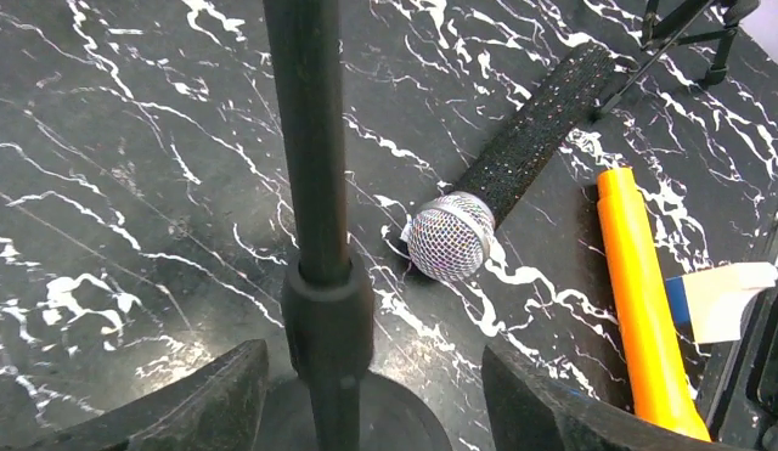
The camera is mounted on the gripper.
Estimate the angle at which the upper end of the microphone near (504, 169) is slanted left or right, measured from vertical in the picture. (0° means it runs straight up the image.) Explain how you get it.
Ends: upper (602, 46); lower (423, 272)
Result: right by 39 deg
